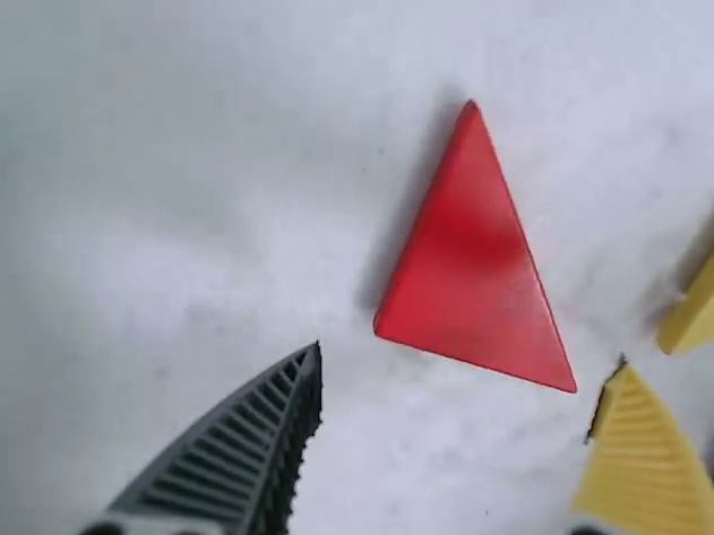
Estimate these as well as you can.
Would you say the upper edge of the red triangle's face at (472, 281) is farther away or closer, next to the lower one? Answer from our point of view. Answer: Closer.
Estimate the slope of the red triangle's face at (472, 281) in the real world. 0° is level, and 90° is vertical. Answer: 2 degrees.
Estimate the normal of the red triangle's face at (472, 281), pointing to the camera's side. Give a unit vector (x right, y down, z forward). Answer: (0.02, 0.45, -0.89)
